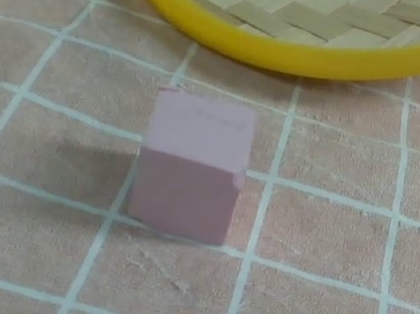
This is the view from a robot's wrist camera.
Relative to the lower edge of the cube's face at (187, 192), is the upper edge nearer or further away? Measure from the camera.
nearer
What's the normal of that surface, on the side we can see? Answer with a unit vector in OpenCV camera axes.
[-0.21, 0.61, -0.76]
